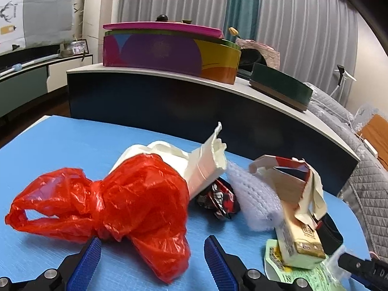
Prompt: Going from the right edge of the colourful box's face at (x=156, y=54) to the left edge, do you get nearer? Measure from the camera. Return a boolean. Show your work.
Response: Normal (right, down, forward): x=-0.18, y=0.49, z=-0.85
Result: False

